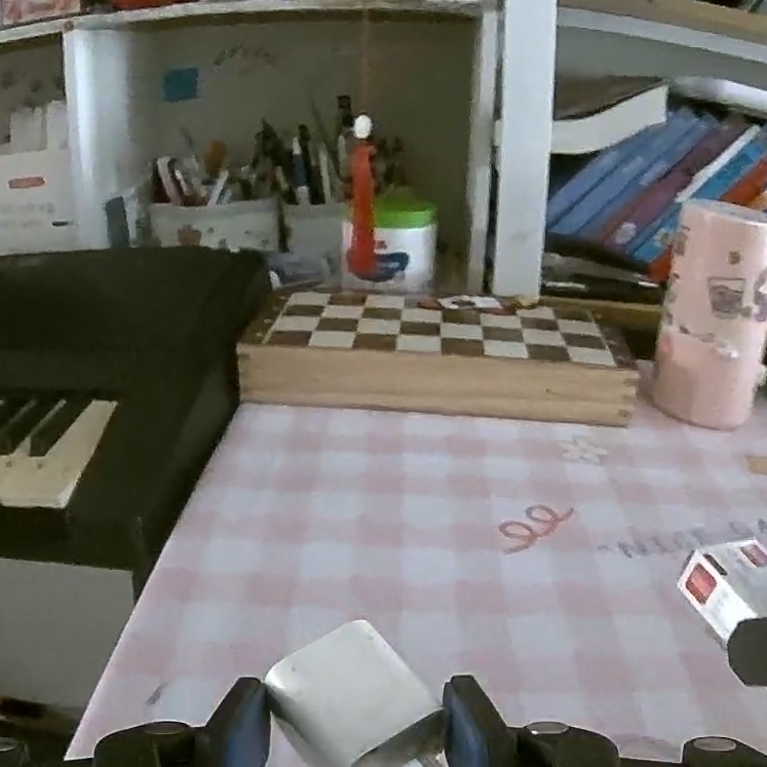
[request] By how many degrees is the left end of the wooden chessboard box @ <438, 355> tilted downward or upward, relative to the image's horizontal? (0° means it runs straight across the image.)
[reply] 5° up
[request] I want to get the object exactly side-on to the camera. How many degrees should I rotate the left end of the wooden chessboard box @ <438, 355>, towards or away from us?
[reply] Turn it 2° towards us
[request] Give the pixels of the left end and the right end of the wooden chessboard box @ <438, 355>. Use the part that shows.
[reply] <238, 342> and <637, 375>
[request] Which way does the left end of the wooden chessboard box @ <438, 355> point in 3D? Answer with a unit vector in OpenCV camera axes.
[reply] [-0.99, -0.07, 0.09]
